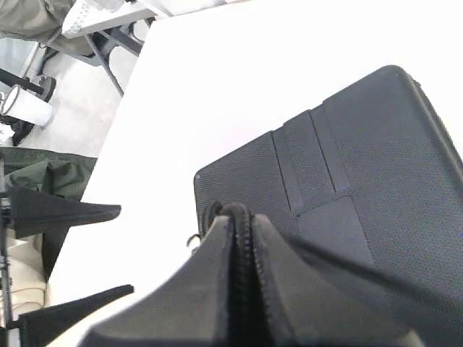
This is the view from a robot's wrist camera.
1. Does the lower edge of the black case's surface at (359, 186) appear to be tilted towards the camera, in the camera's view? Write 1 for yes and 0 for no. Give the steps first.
Normal (right, down, forward): x=-0.61, y=-0.30, z=-0.73
Result: 1
